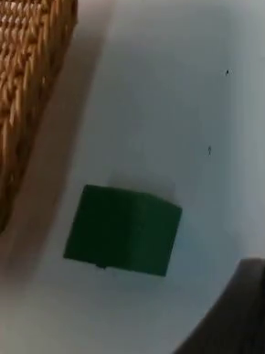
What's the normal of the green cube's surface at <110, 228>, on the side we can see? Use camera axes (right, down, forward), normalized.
[-0.46, -0.24, -0.85]

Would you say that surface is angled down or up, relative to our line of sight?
Up

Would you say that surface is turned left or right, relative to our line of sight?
Left

